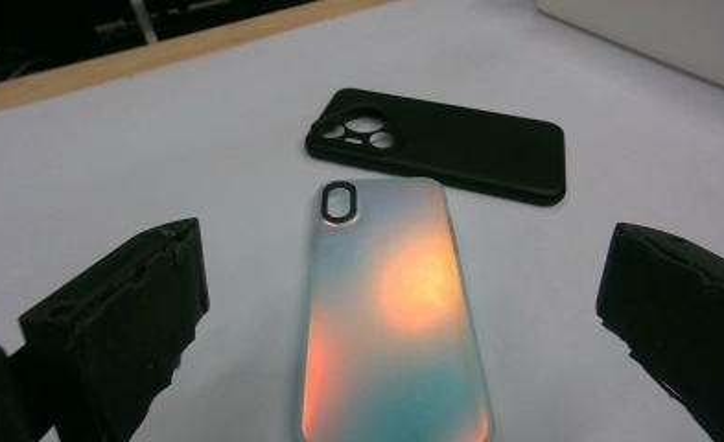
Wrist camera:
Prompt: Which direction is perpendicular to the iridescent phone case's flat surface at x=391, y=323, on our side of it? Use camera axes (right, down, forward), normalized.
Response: [0.02, -0.65, -0.76]

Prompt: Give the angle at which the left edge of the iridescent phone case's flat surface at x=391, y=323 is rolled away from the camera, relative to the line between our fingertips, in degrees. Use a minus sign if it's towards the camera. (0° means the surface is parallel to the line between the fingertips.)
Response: -1

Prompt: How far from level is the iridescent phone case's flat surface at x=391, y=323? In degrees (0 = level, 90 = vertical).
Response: 1 degree.

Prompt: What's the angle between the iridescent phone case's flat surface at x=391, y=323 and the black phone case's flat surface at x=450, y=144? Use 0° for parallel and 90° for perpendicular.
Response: 1 degree.

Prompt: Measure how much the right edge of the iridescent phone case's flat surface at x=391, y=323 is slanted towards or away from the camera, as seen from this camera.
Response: 5 degrees away.

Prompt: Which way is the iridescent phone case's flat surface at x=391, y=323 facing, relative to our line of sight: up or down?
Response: Up.

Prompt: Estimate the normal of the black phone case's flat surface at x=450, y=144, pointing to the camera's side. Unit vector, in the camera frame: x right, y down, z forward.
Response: [0.00, -0.64, -0.76]

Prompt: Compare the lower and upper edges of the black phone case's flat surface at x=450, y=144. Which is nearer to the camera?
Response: Lower.

